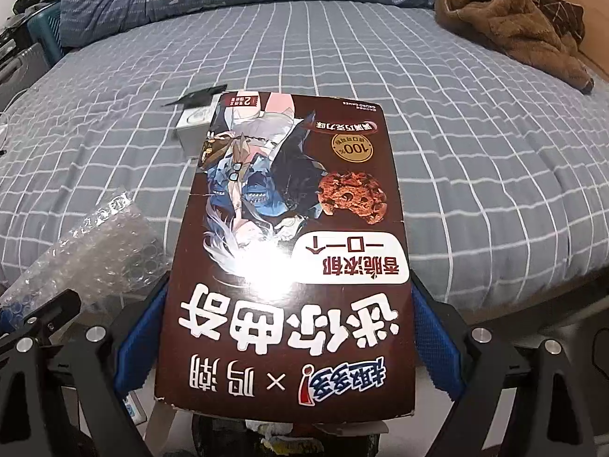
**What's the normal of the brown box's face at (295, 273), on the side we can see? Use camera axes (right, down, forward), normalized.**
(0.07, -0.42, -0.91)

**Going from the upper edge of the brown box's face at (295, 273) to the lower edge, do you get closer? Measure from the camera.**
Yes.

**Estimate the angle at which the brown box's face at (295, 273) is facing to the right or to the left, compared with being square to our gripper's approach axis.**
2 degrees right.

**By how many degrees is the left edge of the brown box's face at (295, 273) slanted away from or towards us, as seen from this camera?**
2 degrees towards.

